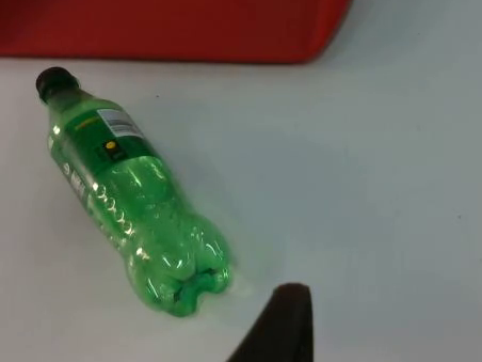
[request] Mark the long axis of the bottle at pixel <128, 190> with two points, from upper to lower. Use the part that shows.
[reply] <46, 70> and <204, 304>
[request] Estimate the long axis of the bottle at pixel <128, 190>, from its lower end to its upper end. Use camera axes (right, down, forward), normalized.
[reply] (-0.53, -0.67, 0.51)
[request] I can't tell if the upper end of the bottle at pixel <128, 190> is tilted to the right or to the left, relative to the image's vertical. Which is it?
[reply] to the left
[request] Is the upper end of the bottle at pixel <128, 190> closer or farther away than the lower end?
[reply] farther away
